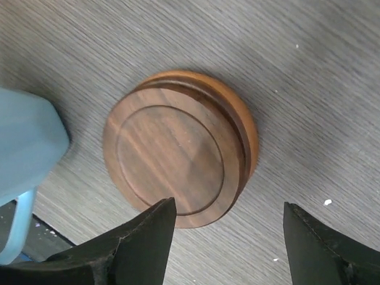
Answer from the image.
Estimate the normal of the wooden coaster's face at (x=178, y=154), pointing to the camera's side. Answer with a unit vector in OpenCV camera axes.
x=-0.40, y=0.30, z=-0.86
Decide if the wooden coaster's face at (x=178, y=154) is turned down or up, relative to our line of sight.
down
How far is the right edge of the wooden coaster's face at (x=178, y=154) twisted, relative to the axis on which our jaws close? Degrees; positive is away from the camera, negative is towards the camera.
-16
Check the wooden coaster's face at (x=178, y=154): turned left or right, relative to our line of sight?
left
